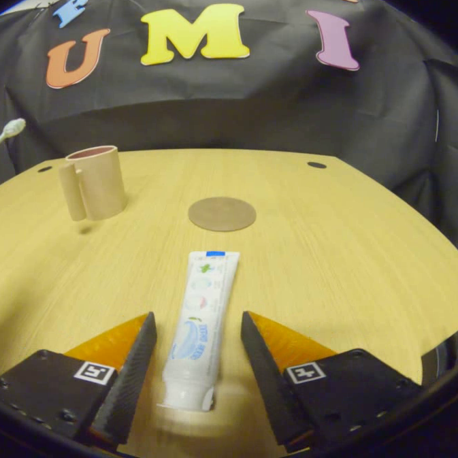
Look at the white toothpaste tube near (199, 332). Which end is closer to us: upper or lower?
Lower
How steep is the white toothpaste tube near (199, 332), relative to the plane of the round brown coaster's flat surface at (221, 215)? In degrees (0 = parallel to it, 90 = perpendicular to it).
1°
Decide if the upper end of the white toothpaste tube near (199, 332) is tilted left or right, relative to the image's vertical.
Right
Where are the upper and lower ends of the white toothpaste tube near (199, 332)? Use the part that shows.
(214, 249) and (182, 409)
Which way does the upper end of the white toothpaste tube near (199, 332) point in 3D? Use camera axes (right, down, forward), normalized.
x=0.05, y=-0.61, z=0.79
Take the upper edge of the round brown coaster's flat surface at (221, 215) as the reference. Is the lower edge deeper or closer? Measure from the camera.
Closer
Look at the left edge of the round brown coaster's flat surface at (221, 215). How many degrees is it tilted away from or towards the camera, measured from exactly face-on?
4° towards
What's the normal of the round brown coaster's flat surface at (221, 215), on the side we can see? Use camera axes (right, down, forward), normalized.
x=0.06, y=-0.80, z=-0.60
